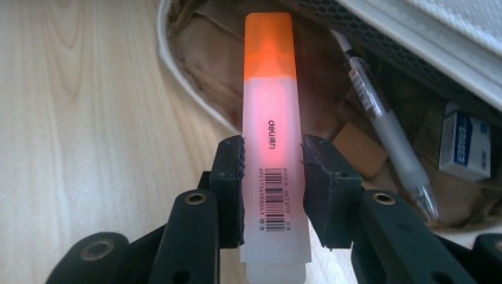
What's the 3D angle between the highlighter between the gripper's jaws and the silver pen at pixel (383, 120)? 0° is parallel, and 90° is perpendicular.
16 degrees

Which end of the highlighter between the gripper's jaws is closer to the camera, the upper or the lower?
lower

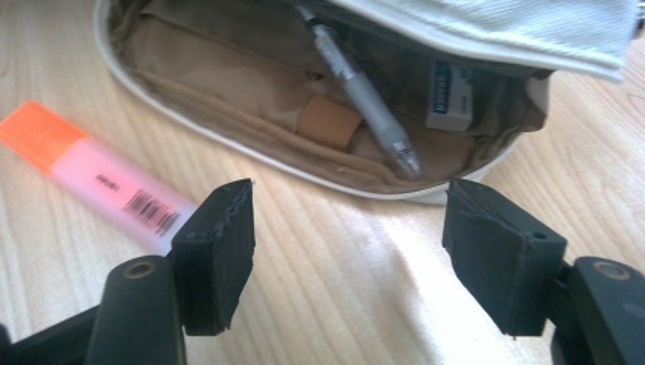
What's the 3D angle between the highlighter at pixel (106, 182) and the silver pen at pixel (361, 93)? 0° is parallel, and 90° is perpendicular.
30 degrees

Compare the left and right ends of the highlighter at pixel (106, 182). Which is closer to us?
right

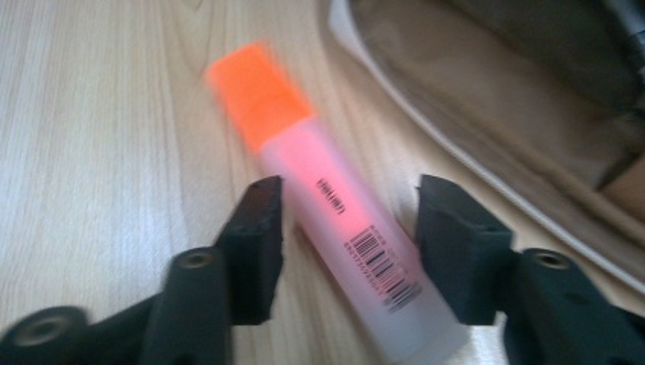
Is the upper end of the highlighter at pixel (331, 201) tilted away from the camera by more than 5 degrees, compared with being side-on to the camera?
yes

